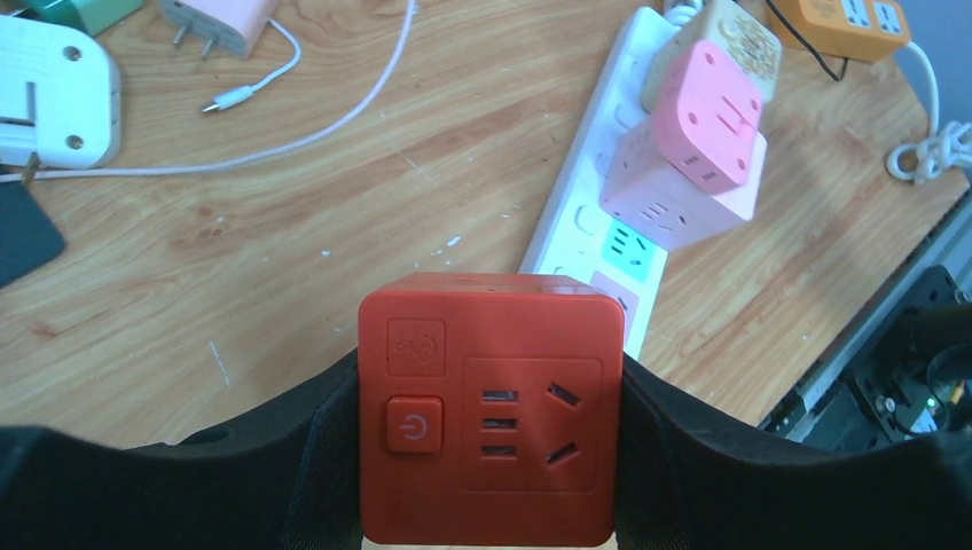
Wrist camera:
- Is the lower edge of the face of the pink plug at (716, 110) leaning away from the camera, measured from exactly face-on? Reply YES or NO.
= NO
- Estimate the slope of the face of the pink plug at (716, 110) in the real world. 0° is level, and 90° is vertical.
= 7 deg
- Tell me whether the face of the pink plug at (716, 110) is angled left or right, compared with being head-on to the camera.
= right
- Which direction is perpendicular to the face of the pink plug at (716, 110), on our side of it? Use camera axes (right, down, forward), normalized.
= [0.48, -0.17, -0.86]
